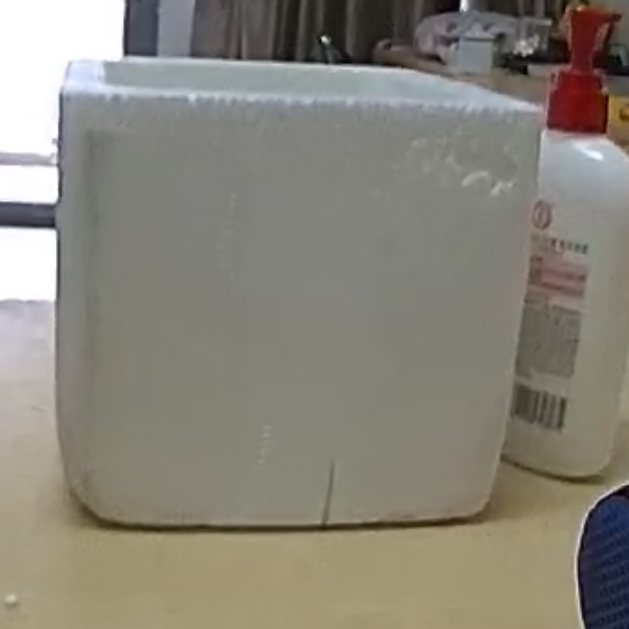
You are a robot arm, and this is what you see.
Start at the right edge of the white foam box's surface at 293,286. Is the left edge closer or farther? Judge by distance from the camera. Closer
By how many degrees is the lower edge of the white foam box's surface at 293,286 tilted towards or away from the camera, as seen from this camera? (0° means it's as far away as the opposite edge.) Away by 16°
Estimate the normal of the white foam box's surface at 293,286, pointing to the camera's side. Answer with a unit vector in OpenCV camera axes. x=0.20, y=0.30, z=-0.93
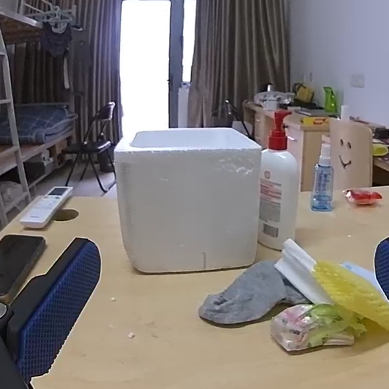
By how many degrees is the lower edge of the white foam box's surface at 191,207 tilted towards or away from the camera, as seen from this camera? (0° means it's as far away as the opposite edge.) Away by 21°
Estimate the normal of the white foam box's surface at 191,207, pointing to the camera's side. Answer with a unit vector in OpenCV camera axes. x=0.11, y=0.33, z=-0.94
